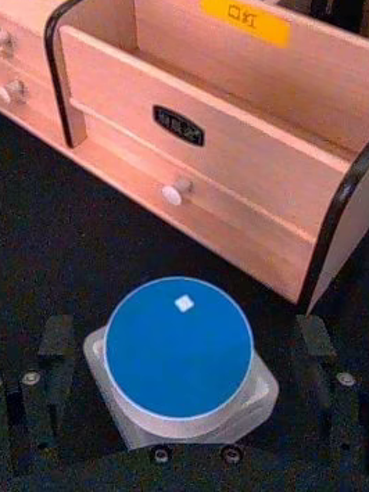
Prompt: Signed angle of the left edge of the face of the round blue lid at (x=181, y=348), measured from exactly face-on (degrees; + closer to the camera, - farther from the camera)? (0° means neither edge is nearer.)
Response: 0

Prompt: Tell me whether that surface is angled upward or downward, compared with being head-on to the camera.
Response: up

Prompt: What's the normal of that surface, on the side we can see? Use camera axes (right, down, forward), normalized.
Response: [0.00, -0.56, -0.83]

